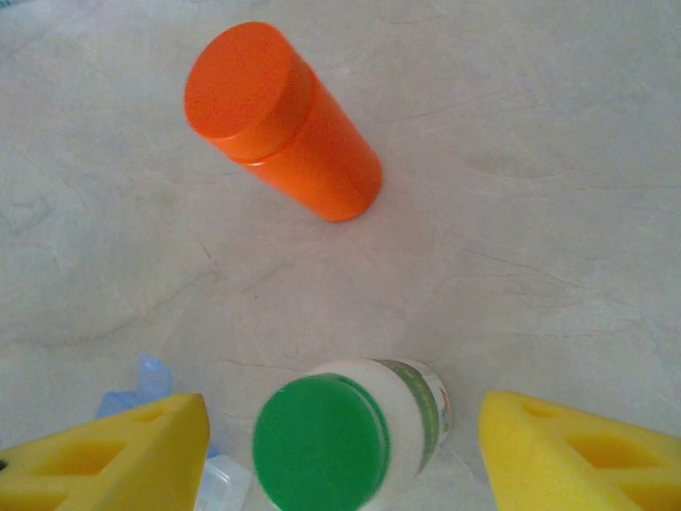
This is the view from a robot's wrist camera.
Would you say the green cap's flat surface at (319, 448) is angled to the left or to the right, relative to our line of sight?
left
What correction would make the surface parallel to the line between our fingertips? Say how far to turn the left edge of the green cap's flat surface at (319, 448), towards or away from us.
turn it towards us by 24°
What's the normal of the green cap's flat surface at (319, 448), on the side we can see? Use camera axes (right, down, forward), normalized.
x=-0.40, y=-0.20, z=-0.89
